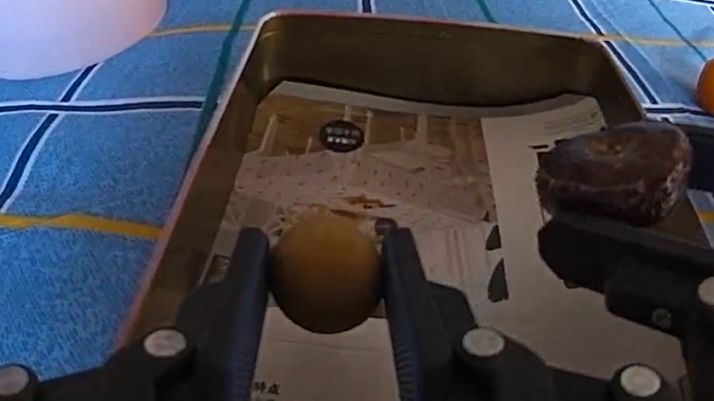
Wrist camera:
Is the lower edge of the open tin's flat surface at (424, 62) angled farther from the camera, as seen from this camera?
Yep.
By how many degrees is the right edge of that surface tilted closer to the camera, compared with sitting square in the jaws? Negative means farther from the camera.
9
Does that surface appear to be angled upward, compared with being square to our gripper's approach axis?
Nope.
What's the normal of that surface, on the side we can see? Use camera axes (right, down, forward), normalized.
[-0.10, 0.76, -0.64]
